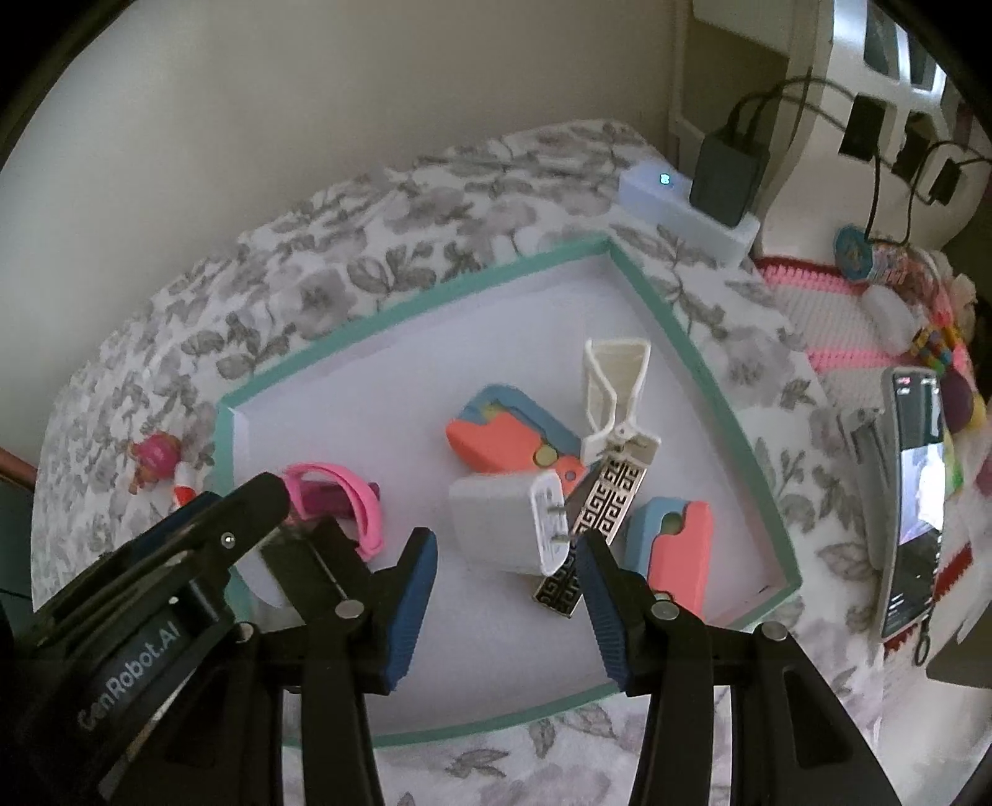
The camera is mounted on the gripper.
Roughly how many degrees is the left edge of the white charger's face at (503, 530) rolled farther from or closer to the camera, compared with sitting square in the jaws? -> farther from the camera by 28 deg
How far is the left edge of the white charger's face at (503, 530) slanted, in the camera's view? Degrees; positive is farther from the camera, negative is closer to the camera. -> 30
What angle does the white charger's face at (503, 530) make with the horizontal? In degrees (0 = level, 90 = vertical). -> 34 deg
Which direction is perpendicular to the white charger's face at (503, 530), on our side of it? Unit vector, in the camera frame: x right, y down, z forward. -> [-0.49, 0.06, -0.87]
